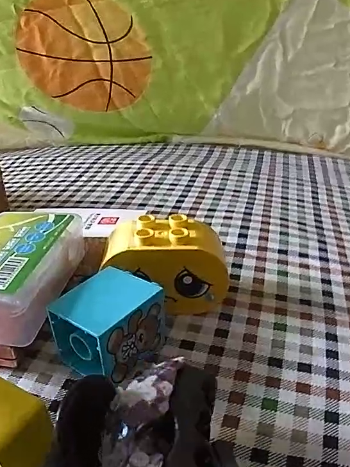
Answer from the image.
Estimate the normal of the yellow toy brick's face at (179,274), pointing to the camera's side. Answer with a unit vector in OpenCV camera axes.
(0.03, 0.43, -0.90)
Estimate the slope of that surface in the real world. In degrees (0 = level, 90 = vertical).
88 deg
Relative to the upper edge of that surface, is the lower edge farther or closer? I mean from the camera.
farther
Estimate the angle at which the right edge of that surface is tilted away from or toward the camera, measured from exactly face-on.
3 deg away from the camera
